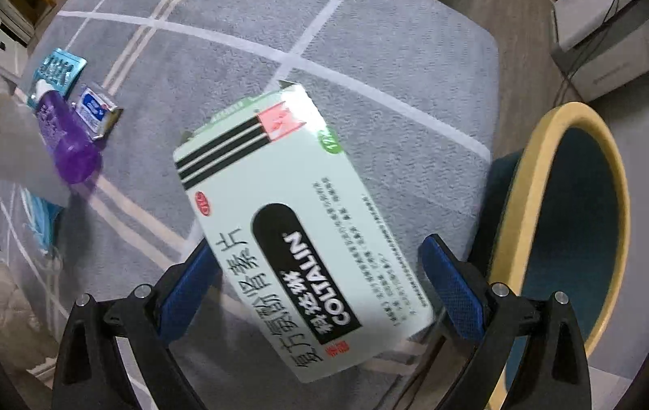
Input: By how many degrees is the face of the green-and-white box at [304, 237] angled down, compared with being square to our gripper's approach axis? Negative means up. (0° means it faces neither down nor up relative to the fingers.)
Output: -25
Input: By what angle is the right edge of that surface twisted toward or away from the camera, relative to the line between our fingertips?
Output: 0°
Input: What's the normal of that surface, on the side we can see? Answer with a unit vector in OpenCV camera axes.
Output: (0.01, -0.04, -1.00)
